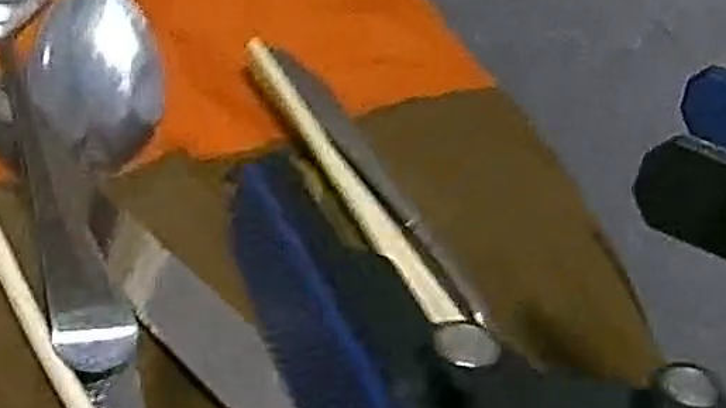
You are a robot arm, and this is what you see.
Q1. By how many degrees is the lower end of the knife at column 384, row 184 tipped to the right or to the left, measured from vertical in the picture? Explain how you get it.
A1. Ends: lower column 487, row 325; upper column 274, row 44
Result: 37 degrees right

